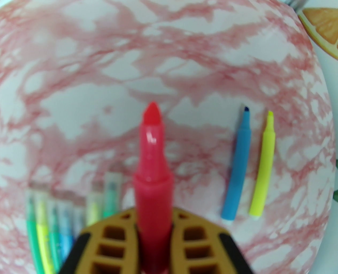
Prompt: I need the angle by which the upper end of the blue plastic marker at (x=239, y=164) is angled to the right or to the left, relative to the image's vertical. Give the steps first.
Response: Ends: upper (x=246, y=106); lower (x=226, y=219)
Result: 10 degrees right.

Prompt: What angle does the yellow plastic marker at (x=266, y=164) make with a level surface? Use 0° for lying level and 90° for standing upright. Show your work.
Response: Ends: upper (x=269, y=111); lower (x=255, y=216)
Axis, lower to upper (right, down, forward): x=0.20, y=-0.96, z=0.18
Up: x=0.14, y=-0.11, z=-0.98
Result: 2 degrees.

